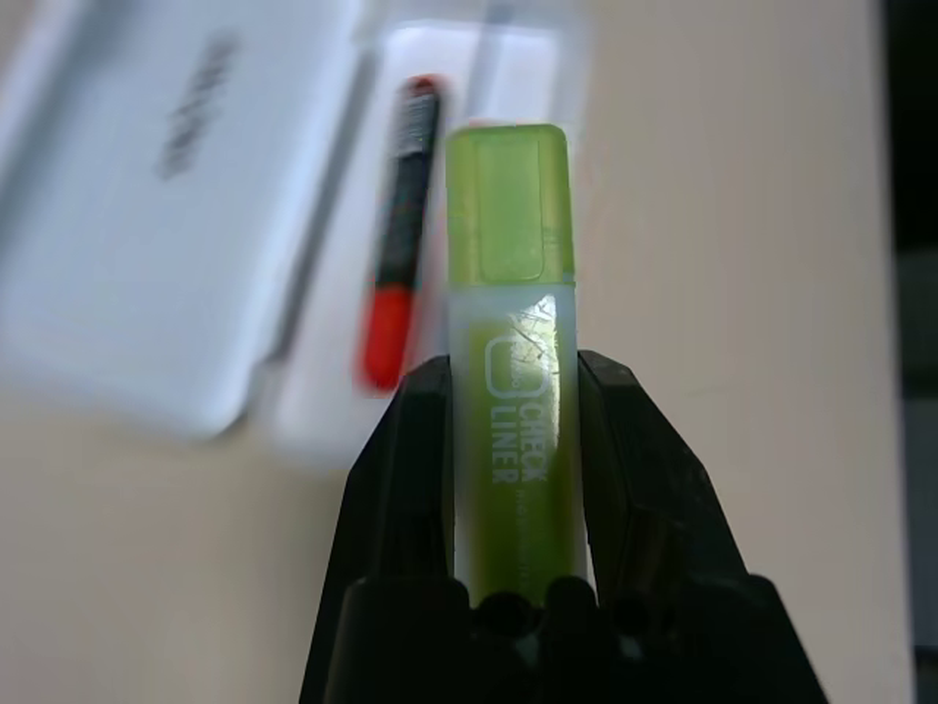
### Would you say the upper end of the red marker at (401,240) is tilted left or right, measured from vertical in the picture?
right

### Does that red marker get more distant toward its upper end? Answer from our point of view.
yes

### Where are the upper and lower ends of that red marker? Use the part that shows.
(428,78) and (377,390)

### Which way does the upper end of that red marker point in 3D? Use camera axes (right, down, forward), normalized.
[0.11, -0.95, 0.29]

